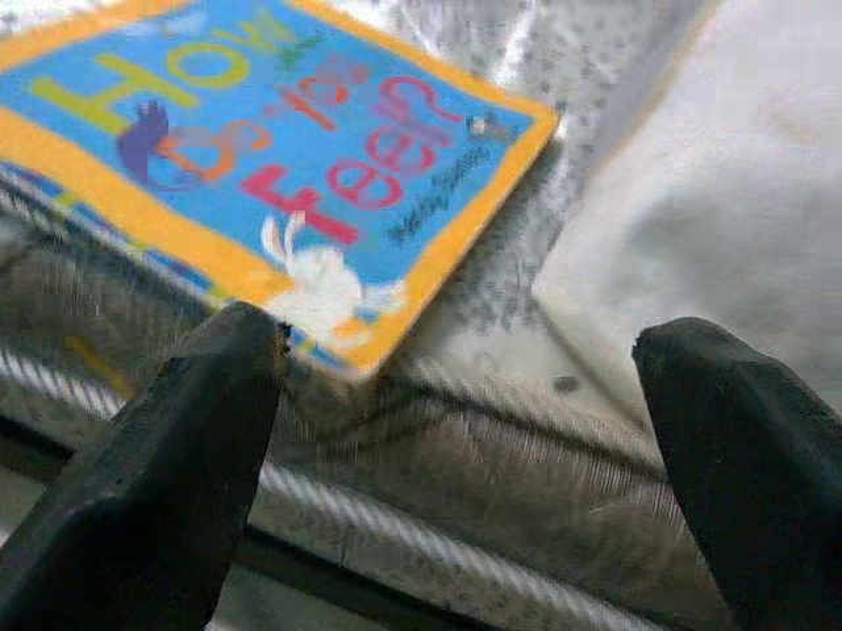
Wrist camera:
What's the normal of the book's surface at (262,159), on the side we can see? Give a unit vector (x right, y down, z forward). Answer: x=0.19, y=-0.59, z=-0.79
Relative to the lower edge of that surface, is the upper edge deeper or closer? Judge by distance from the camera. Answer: Deeper
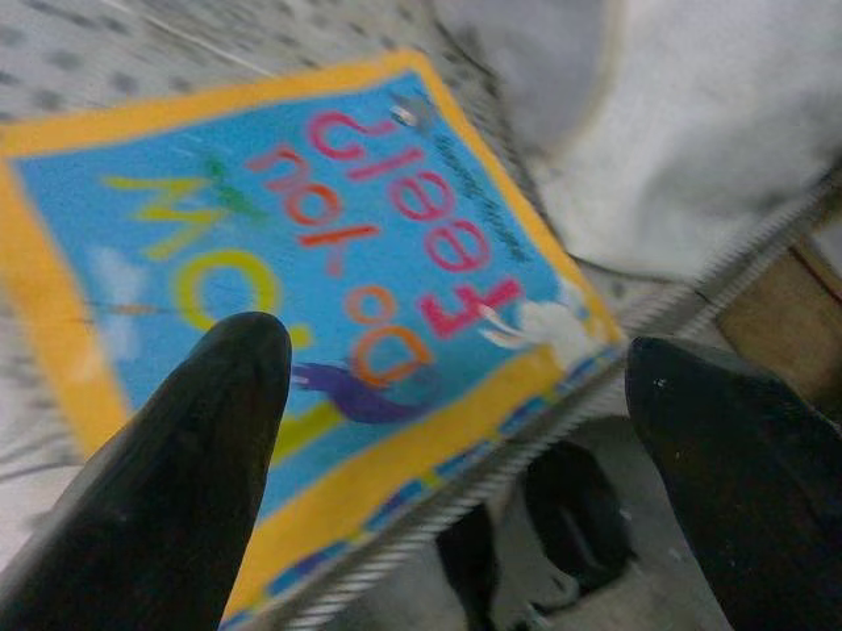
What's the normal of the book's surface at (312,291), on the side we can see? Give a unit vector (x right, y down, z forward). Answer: x=0.33, y=-0.33, z=-0.88
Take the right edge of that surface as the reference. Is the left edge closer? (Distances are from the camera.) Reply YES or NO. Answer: YES
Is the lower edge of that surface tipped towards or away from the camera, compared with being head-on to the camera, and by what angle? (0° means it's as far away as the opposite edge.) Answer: Towards the camera by 22 degrees
